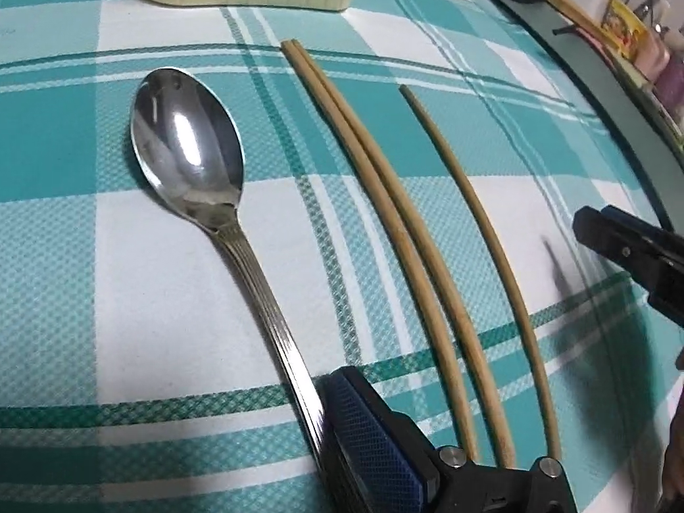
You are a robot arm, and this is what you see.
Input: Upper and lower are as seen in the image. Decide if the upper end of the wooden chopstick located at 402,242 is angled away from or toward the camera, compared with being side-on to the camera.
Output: Away
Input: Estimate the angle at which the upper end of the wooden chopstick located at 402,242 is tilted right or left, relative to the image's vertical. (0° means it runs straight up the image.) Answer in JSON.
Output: {"direction": "left", "degrees": 24}
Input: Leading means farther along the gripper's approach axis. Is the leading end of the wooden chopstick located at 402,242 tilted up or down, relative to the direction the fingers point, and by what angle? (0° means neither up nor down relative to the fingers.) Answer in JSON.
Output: {"direction": "up", "degrees": 45}
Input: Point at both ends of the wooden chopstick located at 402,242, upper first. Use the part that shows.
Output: 283,41 and 472,463
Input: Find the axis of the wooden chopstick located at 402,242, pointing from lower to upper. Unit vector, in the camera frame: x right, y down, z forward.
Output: (-0.35, -0.86, 0.37)
